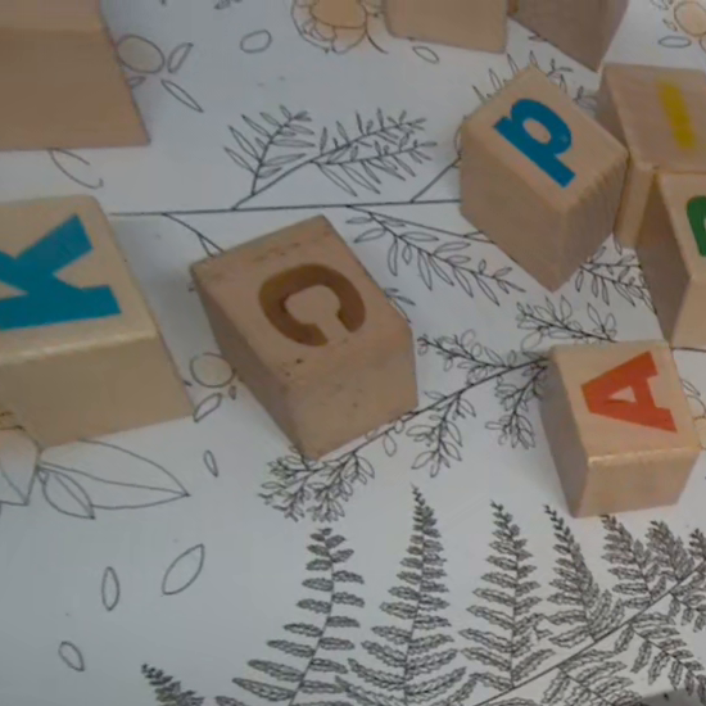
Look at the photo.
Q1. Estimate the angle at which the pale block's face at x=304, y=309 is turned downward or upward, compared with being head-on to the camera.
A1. Upward by 35 degrees.

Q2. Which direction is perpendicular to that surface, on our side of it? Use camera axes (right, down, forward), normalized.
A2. (-0.03, -0.54, -0.84)

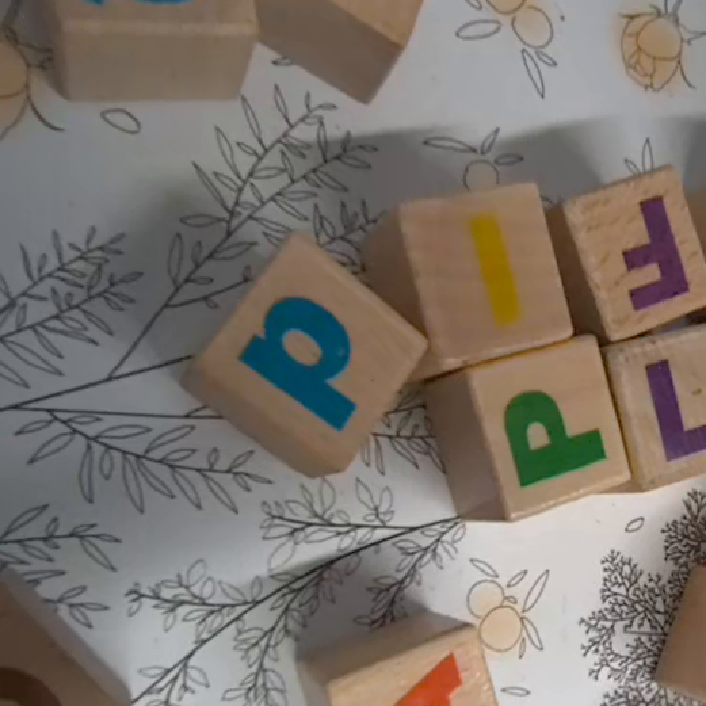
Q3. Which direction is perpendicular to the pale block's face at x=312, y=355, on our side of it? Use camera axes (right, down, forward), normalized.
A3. (0.20, -0.13, -0.97)

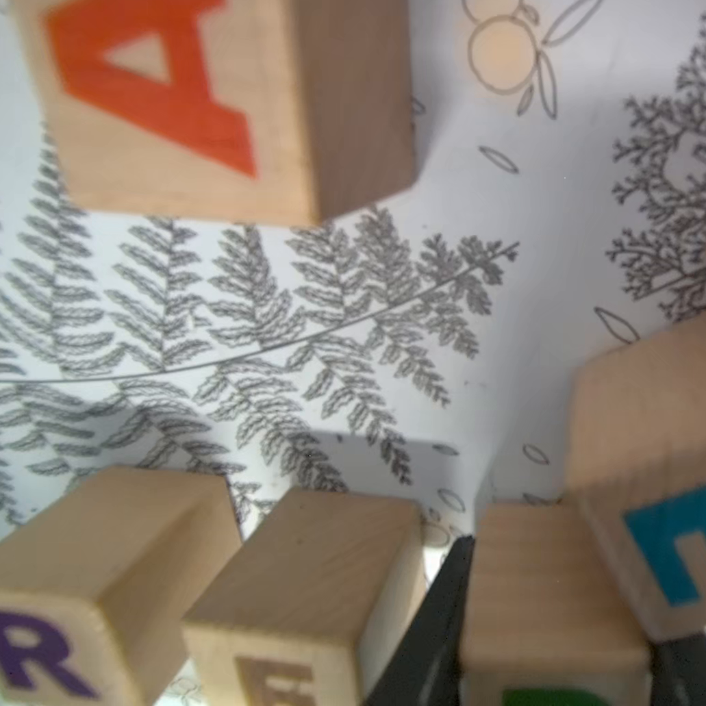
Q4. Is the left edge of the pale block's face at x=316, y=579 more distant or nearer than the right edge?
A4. More distant.

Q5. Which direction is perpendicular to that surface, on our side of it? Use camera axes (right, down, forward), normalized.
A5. (-0.12, -0.87, -0.47)

